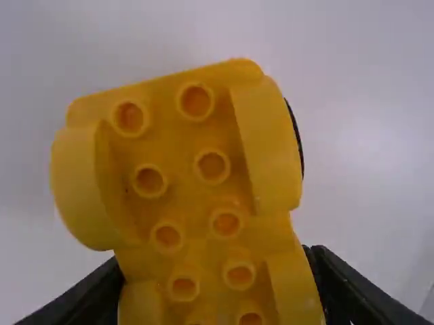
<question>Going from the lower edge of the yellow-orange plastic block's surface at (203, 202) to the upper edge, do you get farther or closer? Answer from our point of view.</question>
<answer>Closer</answer>
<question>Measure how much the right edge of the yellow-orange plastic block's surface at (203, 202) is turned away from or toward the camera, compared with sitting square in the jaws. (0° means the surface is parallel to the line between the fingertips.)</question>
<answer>Away by 1°</answer>
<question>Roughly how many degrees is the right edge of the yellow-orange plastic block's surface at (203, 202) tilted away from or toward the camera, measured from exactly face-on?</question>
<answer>Toward by 4°</answer>
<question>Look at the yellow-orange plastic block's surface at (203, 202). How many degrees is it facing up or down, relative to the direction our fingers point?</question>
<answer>Up by 15°</answer>
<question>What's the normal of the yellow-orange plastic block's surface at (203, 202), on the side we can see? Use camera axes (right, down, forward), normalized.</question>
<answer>x=-0.01, y=0.19, z=-0.98</answer>
